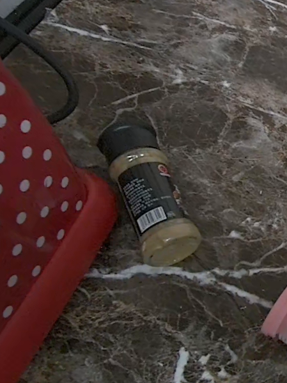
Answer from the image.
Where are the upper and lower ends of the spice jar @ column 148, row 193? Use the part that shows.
column 121, row 119 and column 173, row 264
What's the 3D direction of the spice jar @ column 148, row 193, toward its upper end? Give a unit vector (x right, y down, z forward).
(-0.27, -0.82, 0.51)
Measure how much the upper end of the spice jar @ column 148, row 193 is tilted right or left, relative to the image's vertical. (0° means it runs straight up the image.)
20 degrees left.
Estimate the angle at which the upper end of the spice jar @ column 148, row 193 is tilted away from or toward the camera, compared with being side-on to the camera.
31 degrees away.
